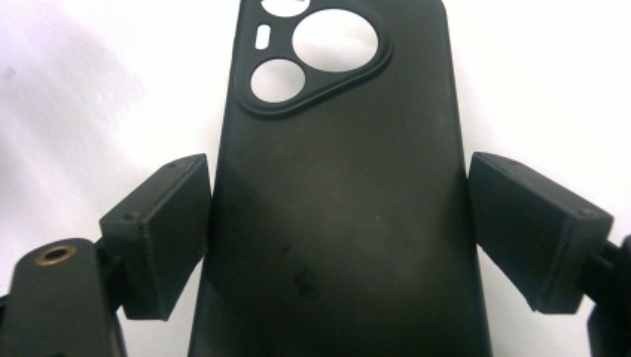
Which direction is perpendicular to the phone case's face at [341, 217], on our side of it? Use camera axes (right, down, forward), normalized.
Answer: [-0.03, -0.27, -0.96]
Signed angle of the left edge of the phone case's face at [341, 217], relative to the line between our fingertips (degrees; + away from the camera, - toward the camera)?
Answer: 2
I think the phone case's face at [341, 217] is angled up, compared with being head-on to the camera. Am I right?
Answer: Yep
